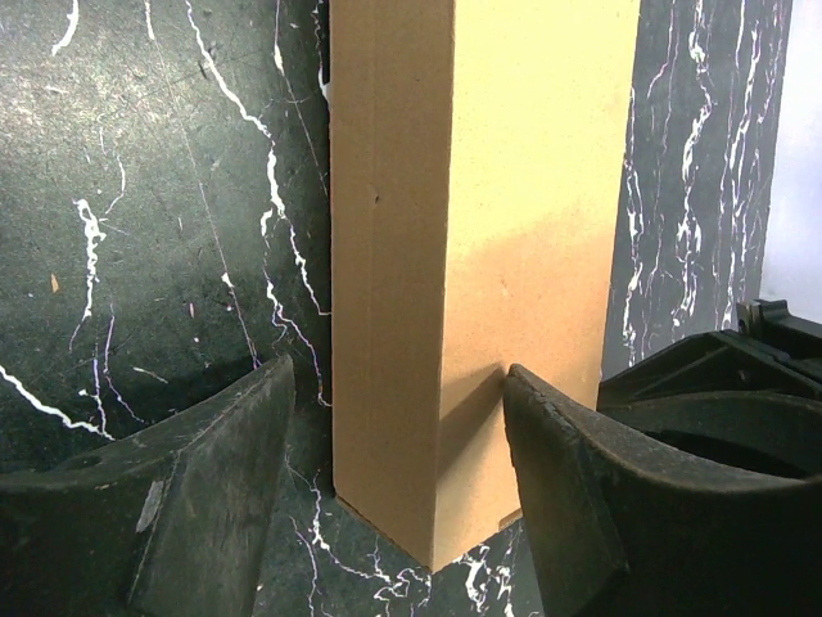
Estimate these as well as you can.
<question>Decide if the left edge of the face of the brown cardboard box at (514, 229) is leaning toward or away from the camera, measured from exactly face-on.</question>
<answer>Toward the camera.</answer>
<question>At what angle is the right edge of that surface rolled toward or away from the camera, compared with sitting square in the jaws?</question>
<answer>41 deg away from the camera.</answer>
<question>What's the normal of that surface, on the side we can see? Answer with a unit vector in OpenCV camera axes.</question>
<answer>[0.67, 0.18, -0.72]</answer>
